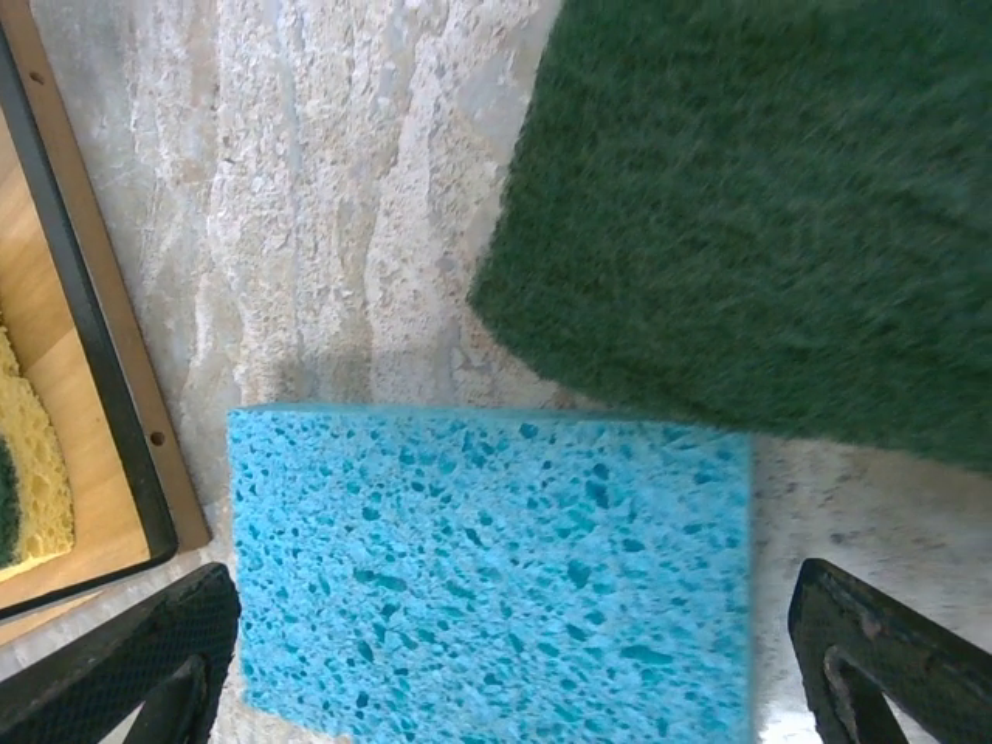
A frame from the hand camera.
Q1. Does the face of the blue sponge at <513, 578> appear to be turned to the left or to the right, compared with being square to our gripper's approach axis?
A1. left

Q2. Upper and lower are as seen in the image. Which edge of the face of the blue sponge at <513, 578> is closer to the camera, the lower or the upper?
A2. upper

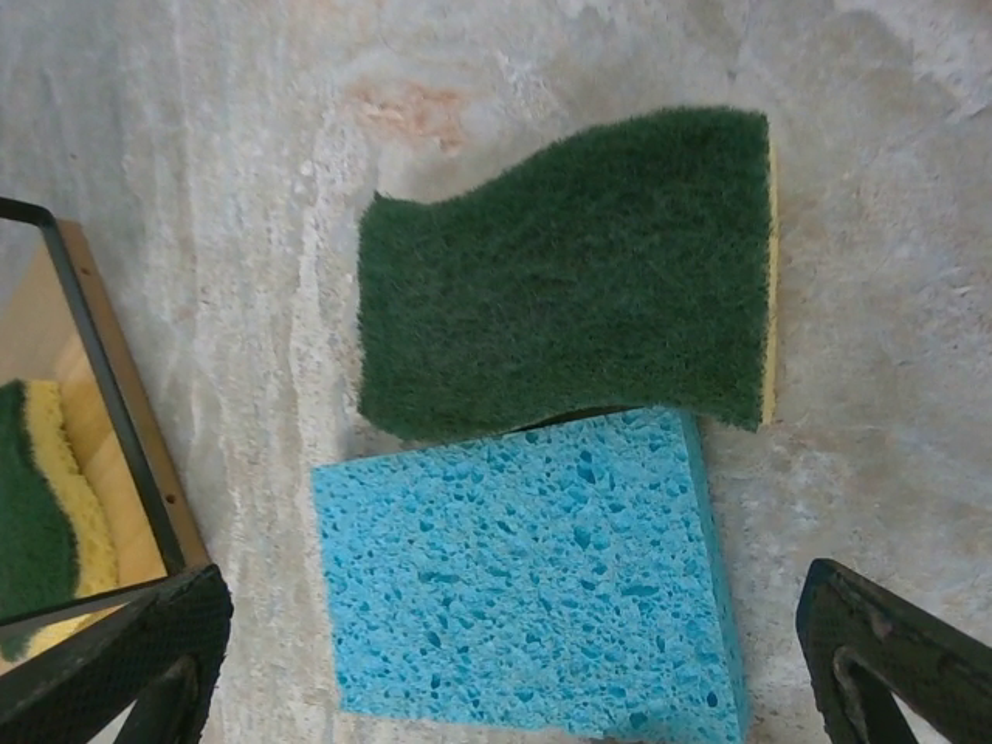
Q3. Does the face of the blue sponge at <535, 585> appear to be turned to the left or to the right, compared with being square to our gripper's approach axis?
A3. left

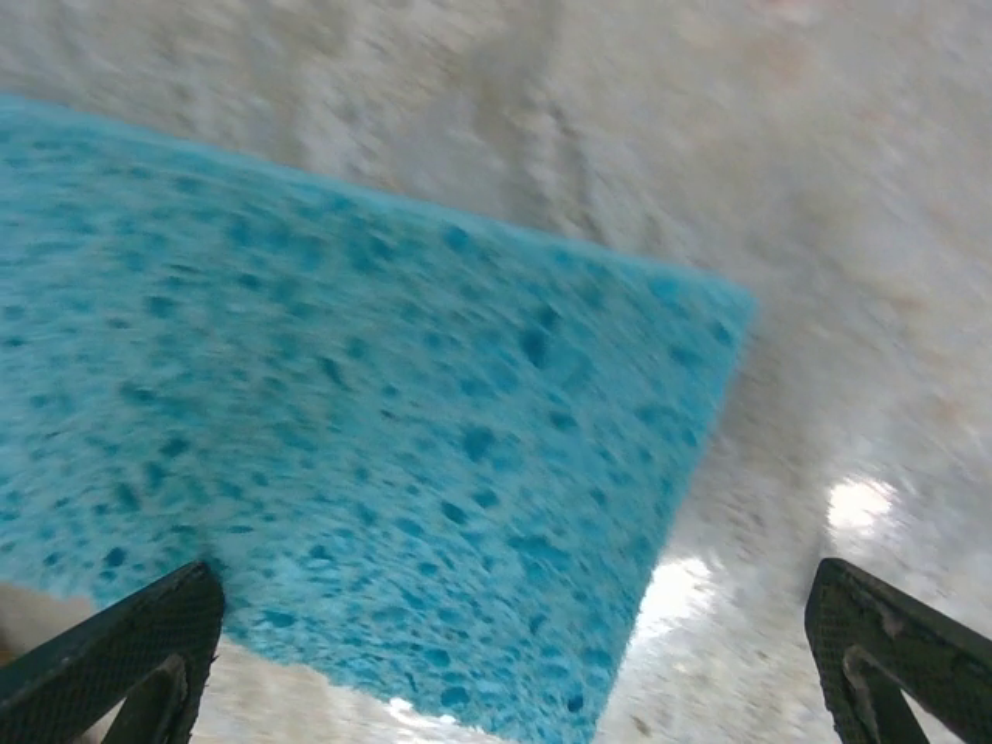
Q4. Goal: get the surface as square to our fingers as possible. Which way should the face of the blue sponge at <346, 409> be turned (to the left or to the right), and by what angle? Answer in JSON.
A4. {"turn": "right", "degrees": 4}

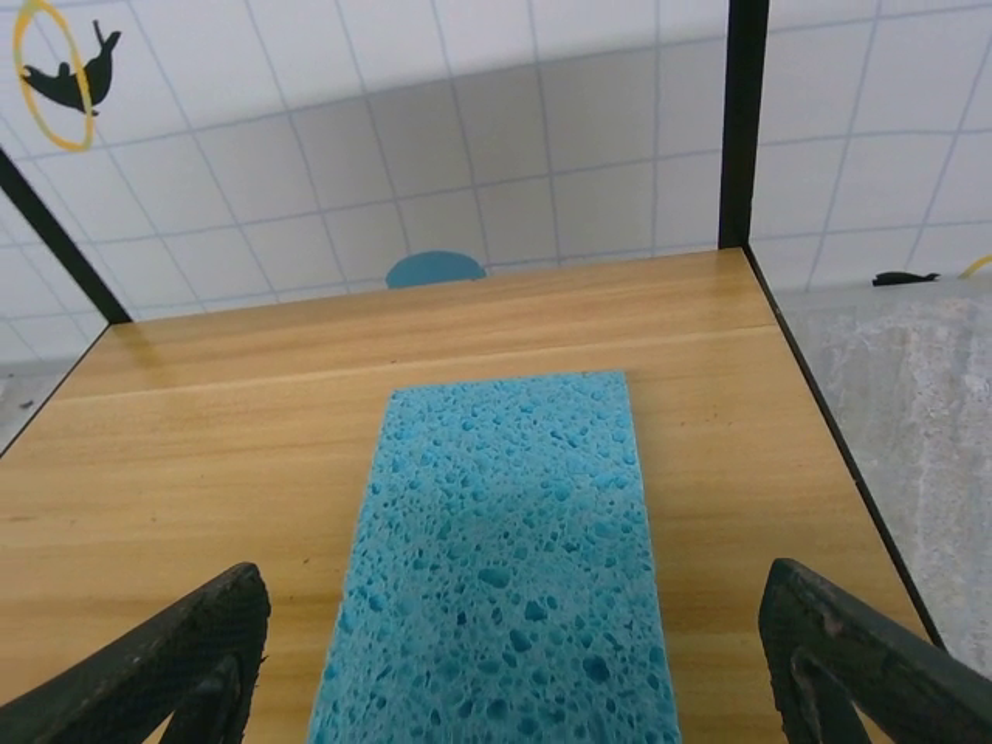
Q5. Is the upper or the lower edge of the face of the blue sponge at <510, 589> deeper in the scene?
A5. upper

